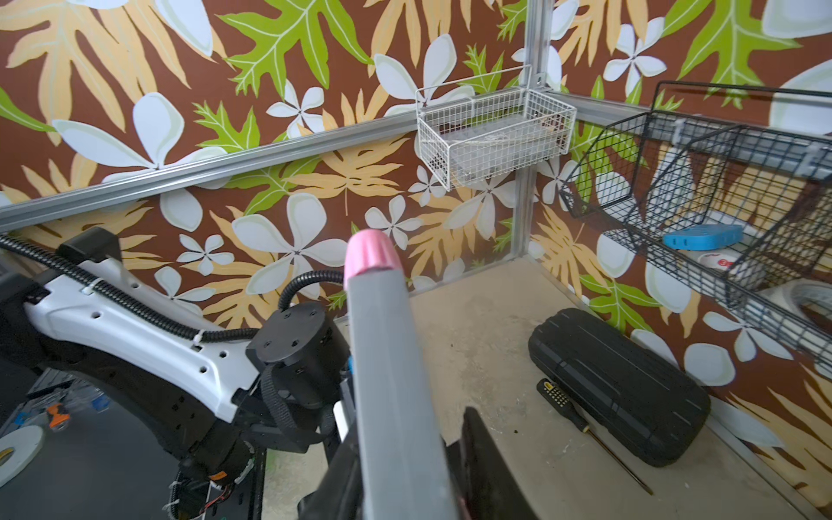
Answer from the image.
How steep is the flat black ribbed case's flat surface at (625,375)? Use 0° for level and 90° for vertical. 1°.
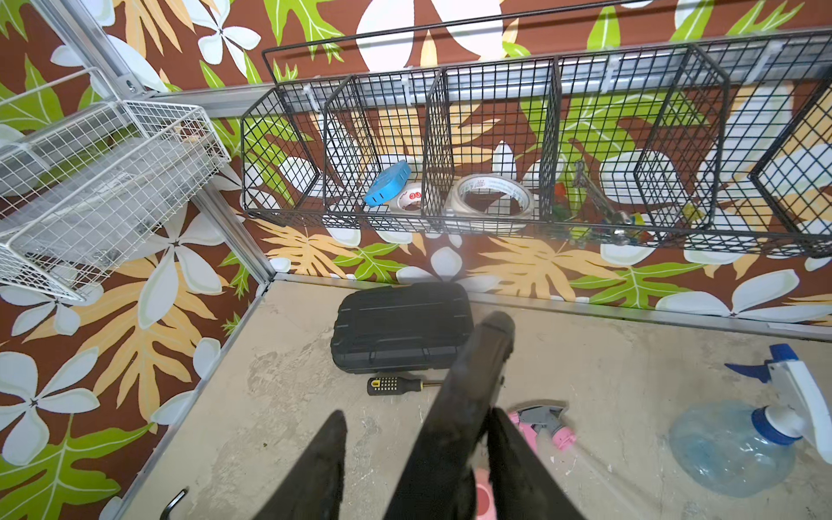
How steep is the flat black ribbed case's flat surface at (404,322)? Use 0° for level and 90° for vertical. 1°.
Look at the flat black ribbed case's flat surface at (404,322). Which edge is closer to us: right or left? The right edge.
